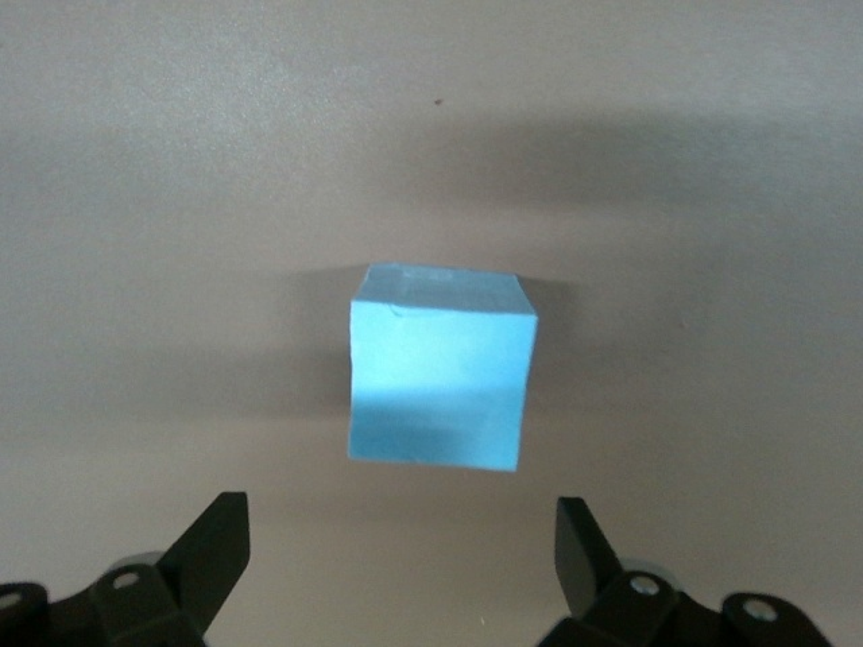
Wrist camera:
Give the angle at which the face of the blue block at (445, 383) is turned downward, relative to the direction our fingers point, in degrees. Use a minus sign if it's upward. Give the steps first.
Normal (right, down, forward): x=-0.01, y=0.29, z=-0.96
Fingers: x=0.01, y=-0.08, z=1.00
Result: 13
